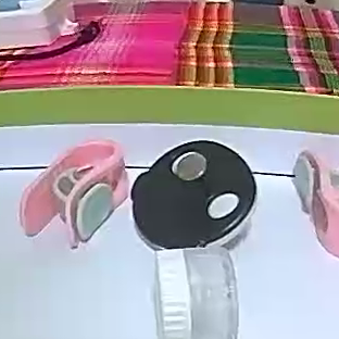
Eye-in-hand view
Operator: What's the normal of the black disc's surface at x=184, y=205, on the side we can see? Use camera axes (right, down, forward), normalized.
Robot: [-0.45, -0.56, -0.69]
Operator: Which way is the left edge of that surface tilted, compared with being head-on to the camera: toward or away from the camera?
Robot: Away
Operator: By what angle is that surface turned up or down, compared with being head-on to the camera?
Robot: 36 deg up
